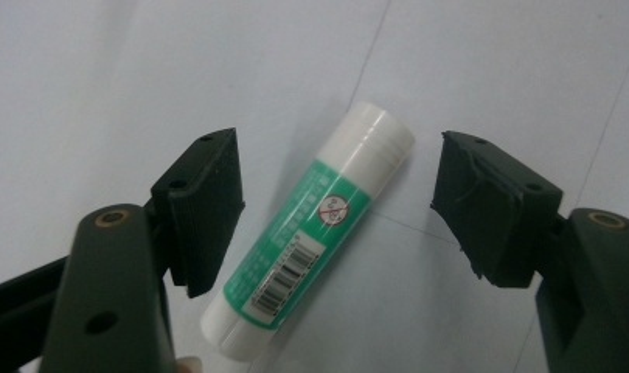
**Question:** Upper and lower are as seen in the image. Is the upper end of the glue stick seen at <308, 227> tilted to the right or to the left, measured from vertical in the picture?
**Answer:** right

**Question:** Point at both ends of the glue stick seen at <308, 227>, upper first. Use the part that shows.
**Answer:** <389, 113> and <219, 351>

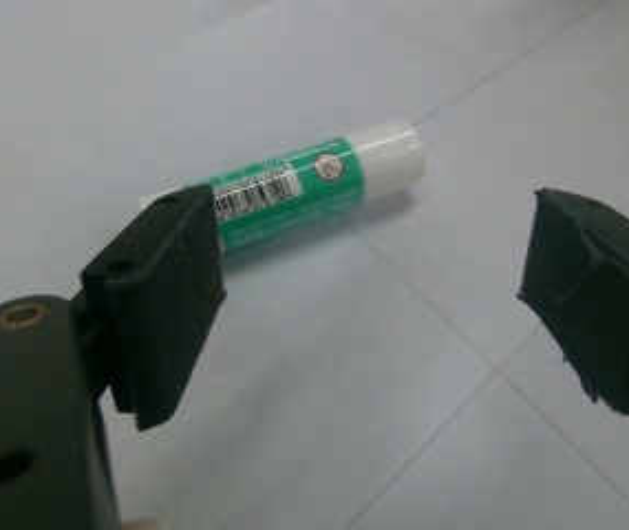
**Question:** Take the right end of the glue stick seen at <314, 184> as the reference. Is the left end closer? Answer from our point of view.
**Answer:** yes

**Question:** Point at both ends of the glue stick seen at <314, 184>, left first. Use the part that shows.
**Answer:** <208, 222> and <420, 147>

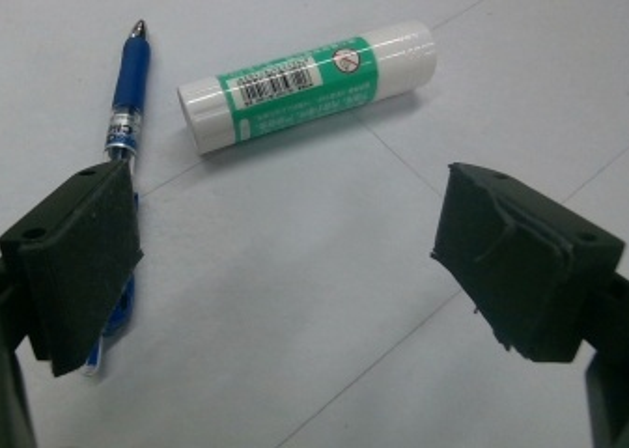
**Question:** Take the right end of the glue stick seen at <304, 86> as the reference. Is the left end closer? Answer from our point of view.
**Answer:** yes

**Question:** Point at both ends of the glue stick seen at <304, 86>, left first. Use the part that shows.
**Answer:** <187, 121> and <435, 48>

